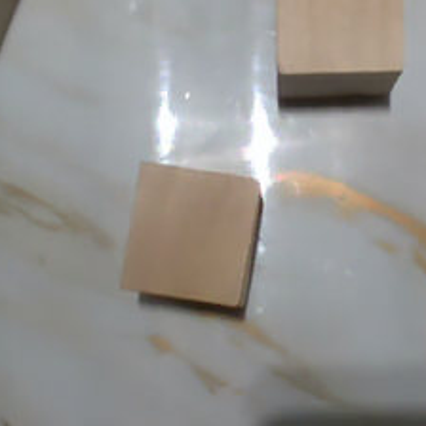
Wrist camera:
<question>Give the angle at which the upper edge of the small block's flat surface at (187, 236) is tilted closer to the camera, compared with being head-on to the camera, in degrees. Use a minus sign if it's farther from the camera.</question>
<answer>-1</answer>
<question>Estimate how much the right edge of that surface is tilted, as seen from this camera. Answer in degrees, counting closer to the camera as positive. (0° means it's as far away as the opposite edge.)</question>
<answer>7</answer>
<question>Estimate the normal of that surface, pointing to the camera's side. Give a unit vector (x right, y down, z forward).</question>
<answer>[-0.10, -0.05, -0.99]</answer>
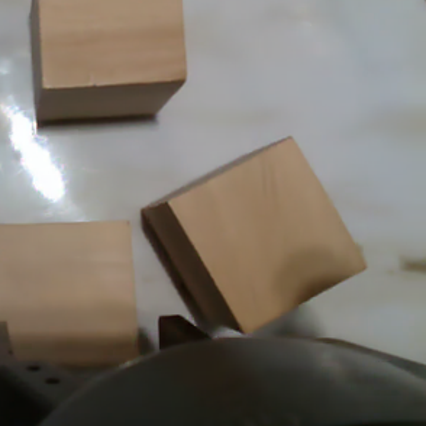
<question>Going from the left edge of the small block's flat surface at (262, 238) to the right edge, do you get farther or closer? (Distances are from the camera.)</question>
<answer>Farther</answer>
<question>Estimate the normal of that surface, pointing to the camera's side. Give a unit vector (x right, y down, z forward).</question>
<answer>[0.28, -0.07, -0.96]</answer>
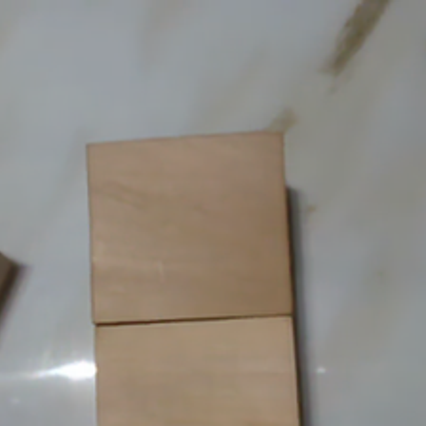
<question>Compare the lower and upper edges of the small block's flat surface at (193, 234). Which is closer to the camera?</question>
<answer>Lower</answer>
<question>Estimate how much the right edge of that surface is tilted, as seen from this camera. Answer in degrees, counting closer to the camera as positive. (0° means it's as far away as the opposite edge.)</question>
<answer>2</answer>
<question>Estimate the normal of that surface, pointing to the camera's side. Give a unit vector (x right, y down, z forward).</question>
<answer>[-0.01, -0.24, -0.97]</answer>
